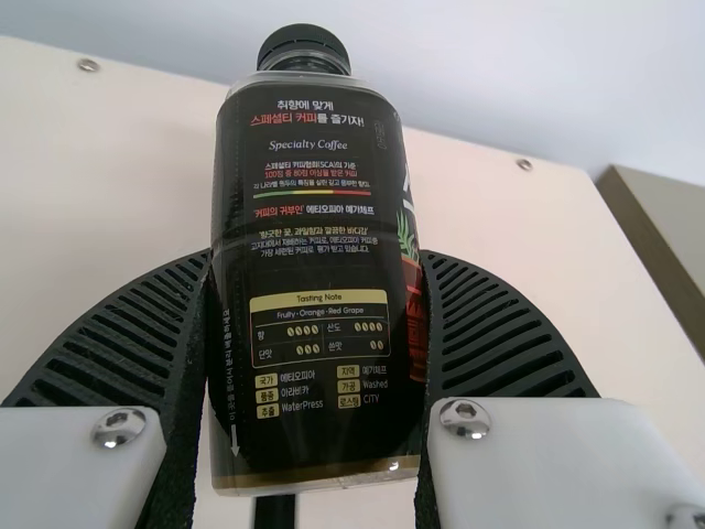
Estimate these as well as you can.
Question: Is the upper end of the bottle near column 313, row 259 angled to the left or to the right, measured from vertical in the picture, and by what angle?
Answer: 0 deg

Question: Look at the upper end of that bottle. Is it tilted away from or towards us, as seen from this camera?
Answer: Away

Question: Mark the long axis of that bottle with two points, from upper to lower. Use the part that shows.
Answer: column 313, row 25 and column 314, row 492

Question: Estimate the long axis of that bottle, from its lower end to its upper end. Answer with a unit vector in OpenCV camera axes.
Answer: x=-0.03, y=-0.96, z=0.29

